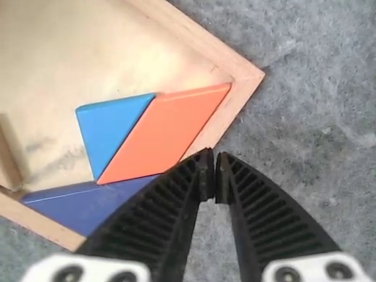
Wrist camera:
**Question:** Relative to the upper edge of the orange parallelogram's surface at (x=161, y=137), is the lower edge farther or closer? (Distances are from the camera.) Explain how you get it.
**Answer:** Normal (right, down, forward): (-0.01, 0.29, -0.96)
Result: farther

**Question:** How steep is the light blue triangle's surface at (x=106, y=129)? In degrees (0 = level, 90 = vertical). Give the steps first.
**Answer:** Normal (right, down, forward): (-0.05, 0.27, -0.96)
Up: (-0.02, 0.28, -0.96)
Result: 2 degrees

